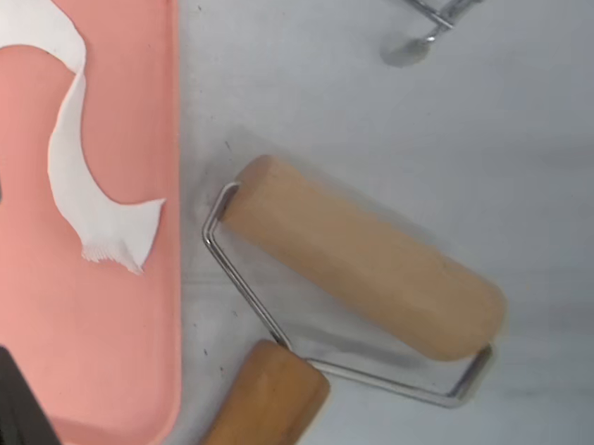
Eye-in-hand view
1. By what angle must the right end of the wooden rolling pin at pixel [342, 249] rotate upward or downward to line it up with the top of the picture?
turn it 33° up
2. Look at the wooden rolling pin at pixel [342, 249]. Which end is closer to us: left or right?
left
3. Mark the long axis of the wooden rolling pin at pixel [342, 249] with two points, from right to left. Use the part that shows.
[486, 344] and [235, 179]
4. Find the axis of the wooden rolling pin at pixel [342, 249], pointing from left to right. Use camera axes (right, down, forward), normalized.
[0.76, 0.56, 0.32]
